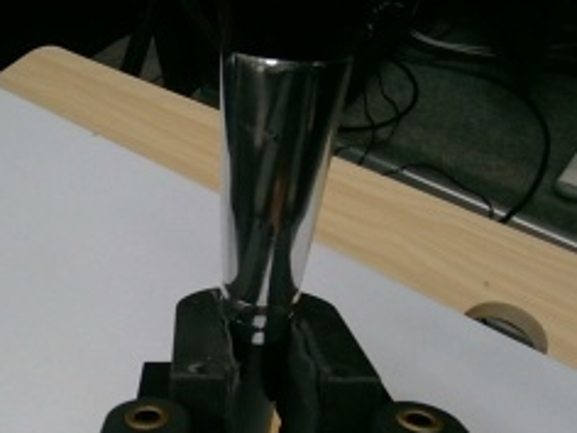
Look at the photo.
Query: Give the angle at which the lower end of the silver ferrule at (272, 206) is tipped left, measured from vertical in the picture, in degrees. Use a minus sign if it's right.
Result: 6
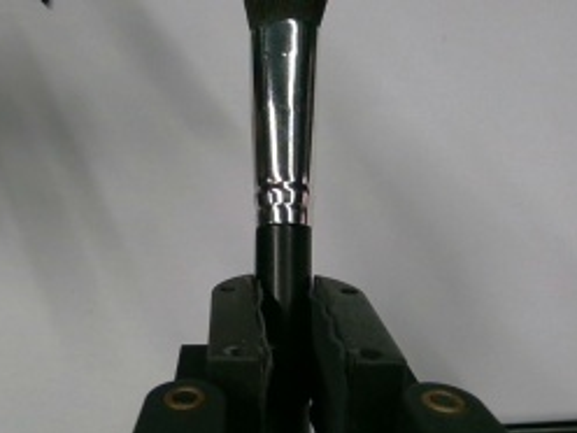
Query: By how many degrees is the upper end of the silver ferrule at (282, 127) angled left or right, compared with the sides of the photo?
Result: 0 degrees
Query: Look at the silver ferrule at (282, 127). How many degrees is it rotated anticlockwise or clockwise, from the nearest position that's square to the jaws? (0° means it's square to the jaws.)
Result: 0 degrees
